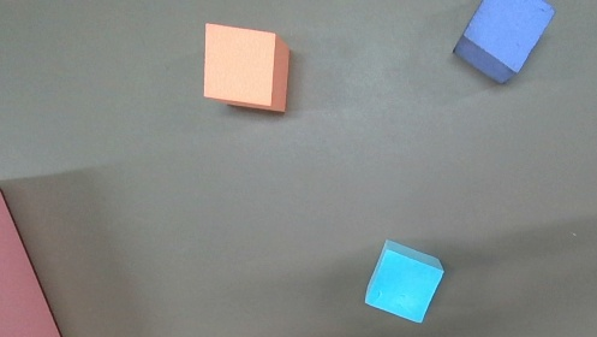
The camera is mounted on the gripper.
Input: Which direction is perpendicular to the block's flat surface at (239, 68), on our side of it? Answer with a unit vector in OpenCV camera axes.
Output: [-0.16, 0.05, -0.99]
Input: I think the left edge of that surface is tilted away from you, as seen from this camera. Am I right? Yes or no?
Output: Yes
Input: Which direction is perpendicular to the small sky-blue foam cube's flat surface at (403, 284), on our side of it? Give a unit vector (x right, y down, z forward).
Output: [-0.19, 0.02, -0.98]
